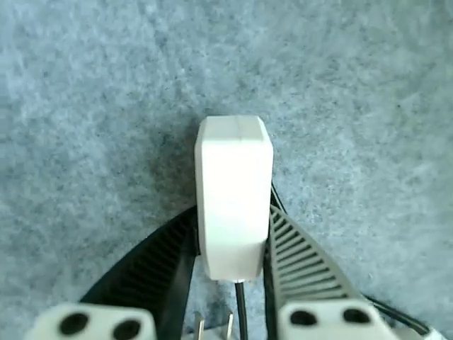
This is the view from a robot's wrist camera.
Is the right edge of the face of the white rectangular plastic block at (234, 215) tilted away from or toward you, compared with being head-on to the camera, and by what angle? Away from me by 1 degree
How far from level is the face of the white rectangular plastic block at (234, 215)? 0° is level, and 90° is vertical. 11 degrees
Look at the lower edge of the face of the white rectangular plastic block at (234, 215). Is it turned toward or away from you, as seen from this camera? Away from me
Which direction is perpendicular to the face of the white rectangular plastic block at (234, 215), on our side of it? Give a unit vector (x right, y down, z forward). x=0.00, y=0.39, z=-0.92
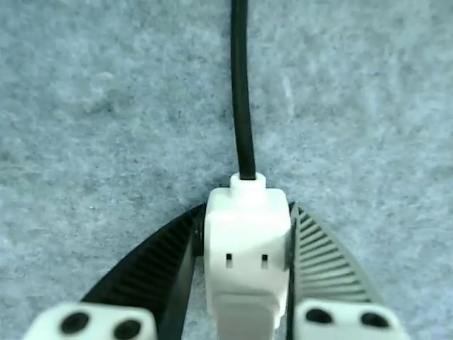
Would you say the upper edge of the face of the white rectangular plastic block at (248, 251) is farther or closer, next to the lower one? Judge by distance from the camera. Closer
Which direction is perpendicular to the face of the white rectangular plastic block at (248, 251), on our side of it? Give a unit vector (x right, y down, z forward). x=-0.06, y=0.29, z=-0.96
